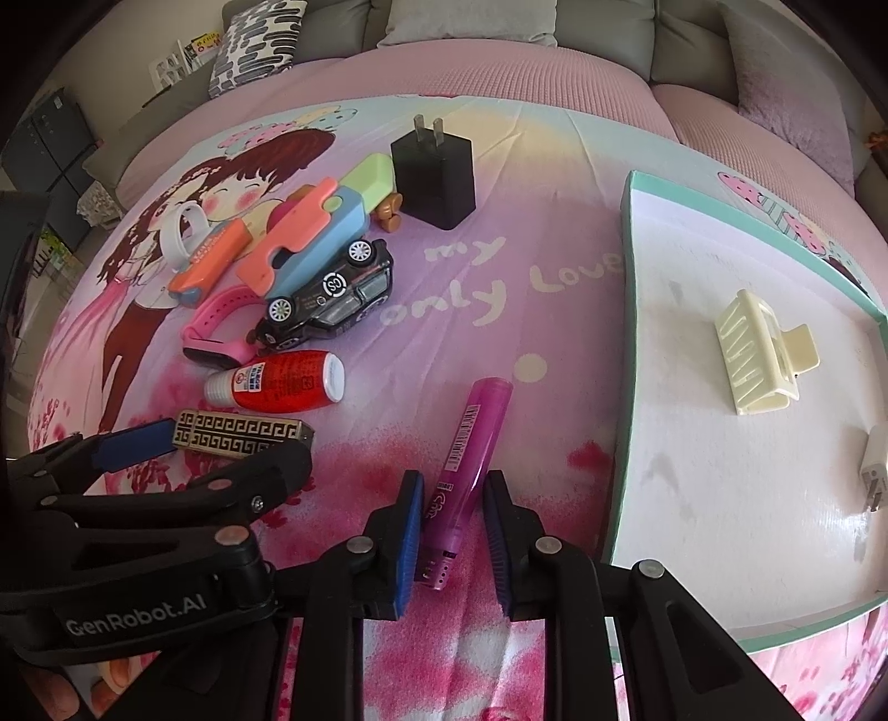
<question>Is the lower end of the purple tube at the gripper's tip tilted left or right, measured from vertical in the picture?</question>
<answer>Left.</answer>
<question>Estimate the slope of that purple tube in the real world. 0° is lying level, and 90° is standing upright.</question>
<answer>2°.</answer>
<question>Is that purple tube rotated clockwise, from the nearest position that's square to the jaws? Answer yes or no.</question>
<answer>Yes.</answer>
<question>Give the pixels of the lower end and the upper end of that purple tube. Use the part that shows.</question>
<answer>(422,585) and (496,376)</answer>
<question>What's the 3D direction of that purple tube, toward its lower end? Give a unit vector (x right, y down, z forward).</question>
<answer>x=-0.34, y=0.84, z=-0.42</answer>
